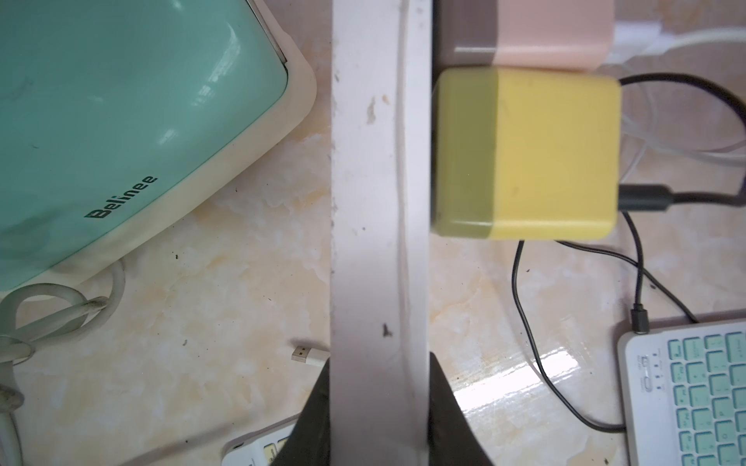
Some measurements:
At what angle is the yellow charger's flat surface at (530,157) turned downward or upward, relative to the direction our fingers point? 25 degrees up
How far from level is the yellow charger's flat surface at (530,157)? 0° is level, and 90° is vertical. 4 degrees
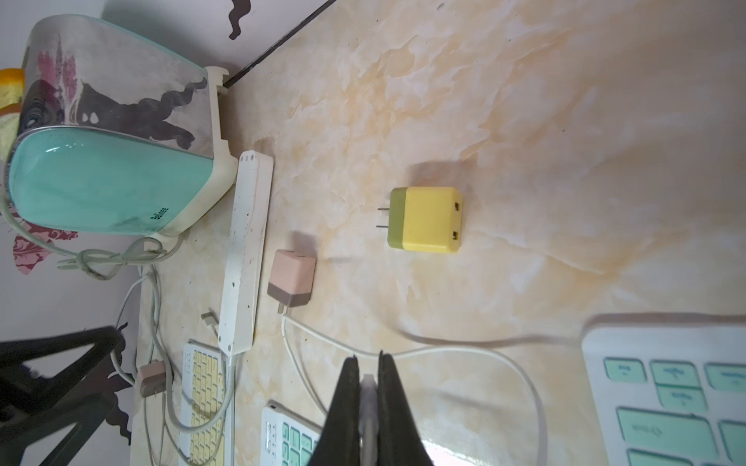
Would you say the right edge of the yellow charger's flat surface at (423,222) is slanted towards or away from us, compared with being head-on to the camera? towards
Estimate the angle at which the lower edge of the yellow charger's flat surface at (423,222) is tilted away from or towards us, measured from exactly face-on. 5 degrees towards
